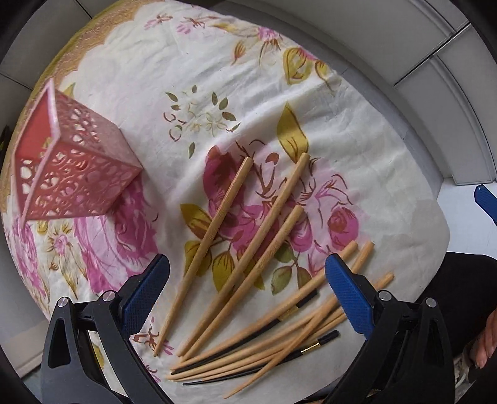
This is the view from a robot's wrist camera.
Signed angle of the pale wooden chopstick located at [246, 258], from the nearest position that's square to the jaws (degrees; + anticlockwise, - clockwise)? -31
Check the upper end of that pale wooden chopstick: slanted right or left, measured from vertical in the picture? right
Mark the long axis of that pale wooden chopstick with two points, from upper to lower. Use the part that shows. [307, 153] and [179, 357]
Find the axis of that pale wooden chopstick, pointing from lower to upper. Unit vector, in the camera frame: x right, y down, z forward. x=0.51, y=-0.86, z=-0.01
